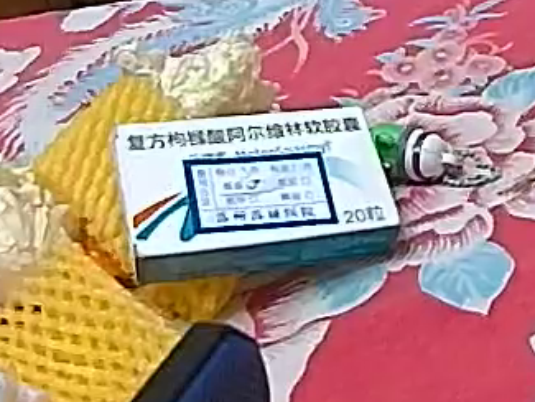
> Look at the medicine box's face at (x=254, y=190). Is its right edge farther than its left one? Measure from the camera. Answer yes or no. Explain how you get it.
Normal (right, down, forward): [0.13, -0.55, -0.83]
Result: Yes.
